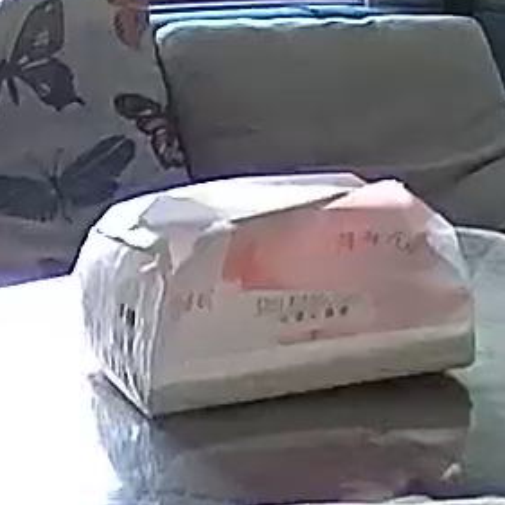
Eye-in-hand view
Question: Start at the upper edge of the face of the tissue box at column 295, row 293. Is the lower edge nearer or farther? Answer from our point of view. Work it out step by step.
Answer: Normal (right, down, forward): x=0.29, y=-0.22, z=-0.93
Result: Nearer

